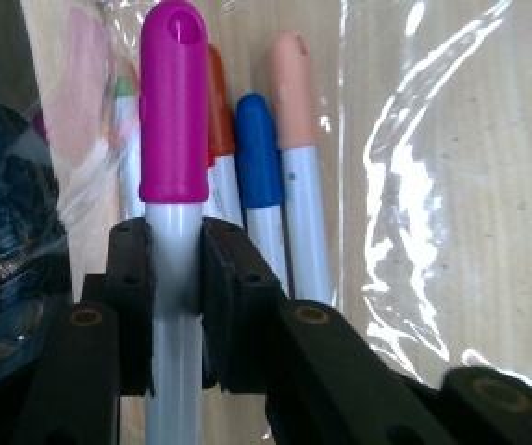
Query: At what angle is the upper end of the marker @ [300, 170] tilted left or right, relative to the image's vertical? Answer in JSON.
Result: {"direction": "left", "degrees": 6}
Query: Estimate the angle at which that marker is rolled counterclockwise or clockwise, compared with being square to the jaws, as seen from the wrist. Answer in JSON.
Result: {"direction": "counterclockwise", "degrees": 9}
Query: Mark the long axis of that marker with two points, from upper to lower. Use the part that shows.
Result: [286, 31] and [313, 303]
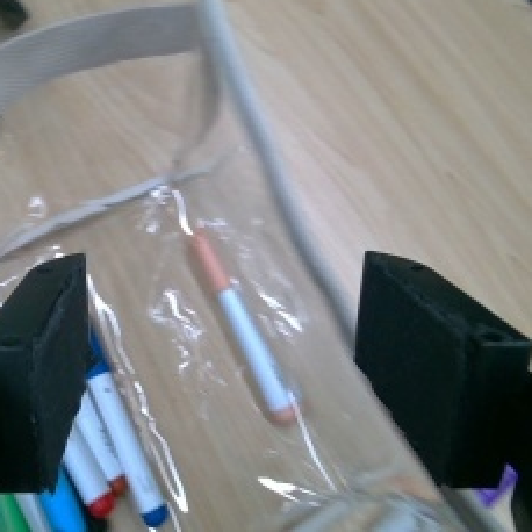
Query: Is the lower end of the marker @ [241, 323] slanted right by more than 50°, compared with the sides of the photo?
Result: No
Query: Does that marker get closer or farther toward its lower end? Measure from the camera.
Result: Closer
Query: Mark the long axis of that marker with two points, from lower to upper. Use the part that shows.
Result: [291, 422] and [193, 231]
